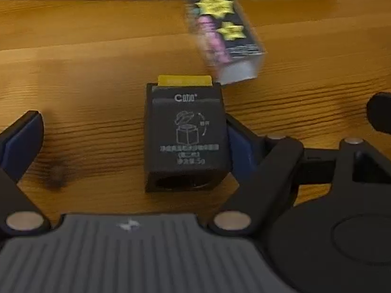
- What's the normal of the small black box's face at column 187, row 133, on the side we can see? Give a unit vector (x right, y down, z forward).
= (0.15, -0.35, -0.93)
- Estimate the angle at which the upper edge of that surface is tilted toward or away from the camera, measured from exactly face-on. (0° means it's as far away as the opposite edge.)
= 23 degrees away from the camera
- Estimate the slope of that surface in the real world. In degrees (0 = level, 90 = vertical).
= 2 degrees
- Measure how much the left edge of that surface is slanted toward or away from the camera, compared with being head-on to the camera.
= 8 degrees toward the camera
